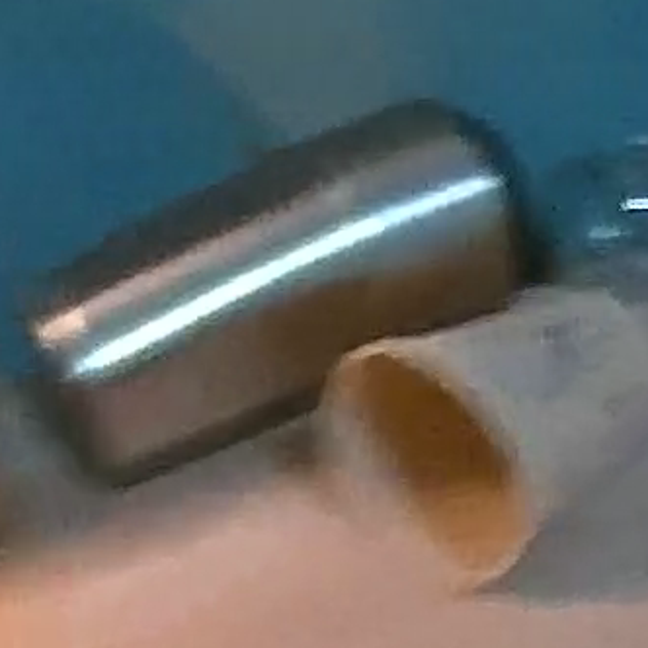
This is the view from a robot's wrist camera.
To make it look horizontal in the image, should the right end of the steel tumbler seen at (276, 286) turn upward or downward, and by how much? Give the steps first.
Ends: right (512, 167); left (47, 417)
Result: Turn it down by 28 degrees.
